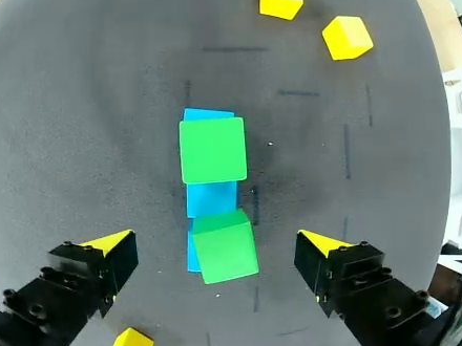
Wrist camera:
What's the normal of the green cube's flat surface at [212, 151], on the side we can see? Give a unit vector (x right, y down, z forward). [0.10, 0.09, -0.99]
